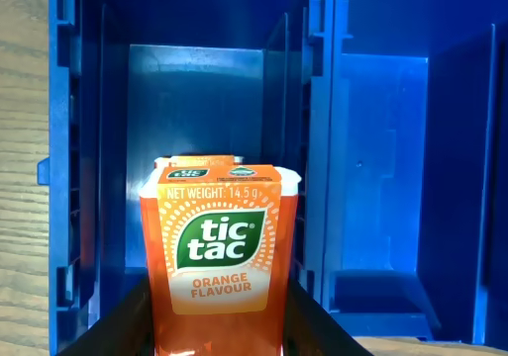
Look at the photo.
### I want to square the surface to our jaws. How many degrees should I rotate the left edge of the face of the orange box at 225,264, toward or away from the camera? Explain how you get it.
Normal (right, down, forward): x=0.17, y=0.19, z=-0.97
Line between the fingertips: x=1.00, y=0.01, z=0.06
Result: Turn it 7° away from the camera.

